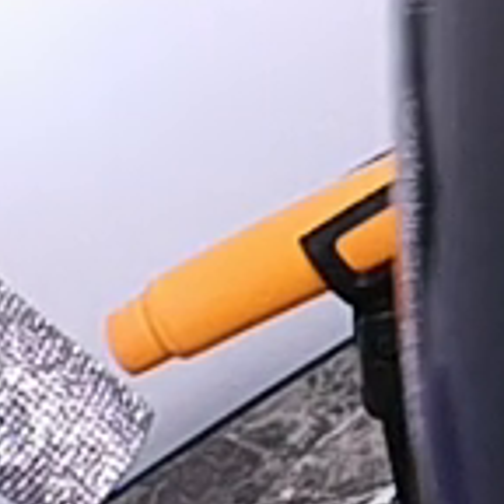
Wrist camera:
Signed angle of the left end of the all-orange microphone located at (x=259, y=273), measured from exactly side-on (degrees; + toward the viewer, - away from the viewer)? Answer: -23
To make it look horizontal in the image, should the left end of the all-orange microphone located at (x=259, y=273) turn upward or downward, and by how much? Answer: Turn it 27° upward.
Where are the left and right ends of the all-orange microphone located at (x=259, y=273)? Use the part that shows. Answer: (x=112, y=353) and (x=408, y=199)
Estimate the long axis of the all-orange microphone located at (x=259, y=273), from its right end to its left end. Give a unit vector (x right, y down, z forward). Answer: (-0.83, 0.41, 0.38)
